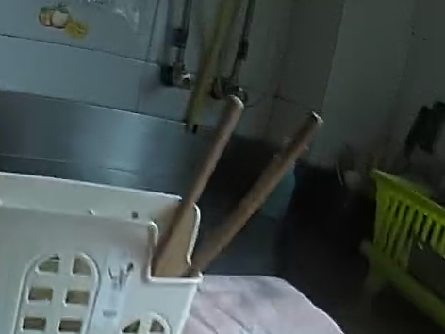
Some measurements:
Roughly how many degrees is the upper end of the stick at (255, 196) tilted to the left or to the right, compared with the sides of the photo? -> To the right by 38°
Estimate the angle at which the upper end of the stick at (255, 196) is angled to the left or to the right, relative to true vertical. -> To the right by 20°
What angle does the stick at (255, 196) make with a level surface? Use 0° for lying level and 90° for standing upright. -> 66°
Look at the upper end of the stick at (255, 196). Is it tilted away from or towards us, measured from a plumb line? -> Towards us
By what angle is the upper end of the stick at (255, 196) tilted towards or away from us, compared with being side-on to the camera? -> Towards us by 25°
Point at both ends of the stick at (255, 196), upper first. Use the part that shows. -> (318, 115) and (190, 277)
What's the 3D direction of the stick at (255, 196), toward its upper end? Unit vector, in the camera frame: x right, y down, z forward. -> [0.54, -0.73, -0.41]
